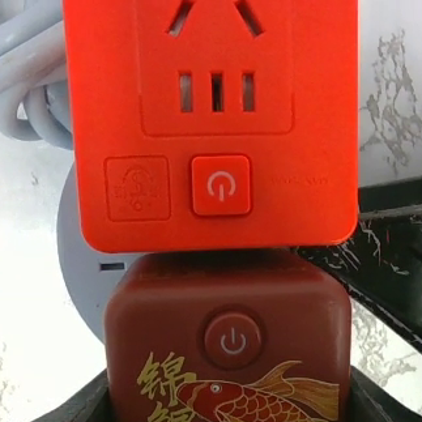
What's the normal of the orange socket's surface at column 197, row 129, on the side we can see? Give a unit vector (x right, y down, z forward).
x=0.05, y=0.02, z=-1.00
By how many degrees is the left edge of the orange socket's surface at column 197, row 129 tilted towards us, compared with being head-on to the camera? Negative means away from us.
1
